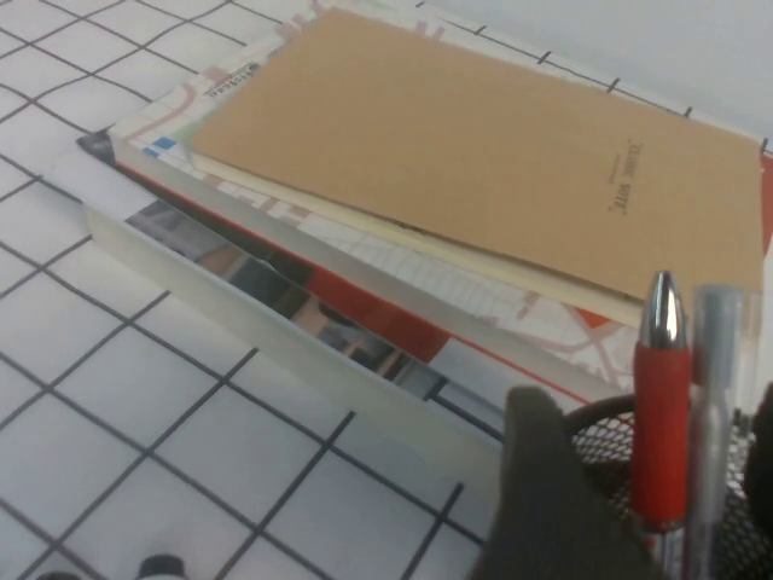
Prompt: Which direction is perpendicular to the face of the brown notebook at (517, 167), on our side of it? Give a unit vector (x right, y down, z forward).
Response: [0.13, -0.71, -0.70]

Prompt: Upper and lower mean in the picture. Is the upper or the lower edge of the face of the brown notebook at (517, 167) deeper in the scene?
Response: The upper edge

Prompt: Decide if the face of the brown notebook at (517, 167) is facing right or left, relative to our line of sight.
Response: Right

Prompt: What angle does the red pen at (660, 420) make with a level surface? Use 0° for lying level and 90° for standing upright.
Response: 57 degrees

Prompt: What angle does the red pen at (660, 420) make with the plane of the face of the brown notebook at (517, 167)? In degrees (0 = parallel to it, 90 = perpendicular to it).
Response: 58 degrees

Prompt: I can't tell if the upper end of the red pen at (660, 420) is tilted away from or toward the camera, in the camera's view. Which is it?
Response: Toward the camera

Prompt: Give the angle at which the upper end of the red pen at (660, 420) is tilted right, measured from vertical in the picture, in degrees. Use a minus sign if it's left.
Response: 1

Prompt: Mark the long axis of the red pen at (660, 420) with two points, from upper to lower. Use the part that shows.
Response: (662, 272) and (657, 577)

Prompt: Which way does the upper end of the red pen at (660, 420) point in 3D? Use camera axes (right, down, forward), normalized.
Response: [-0.09, -0.96, -0.27]

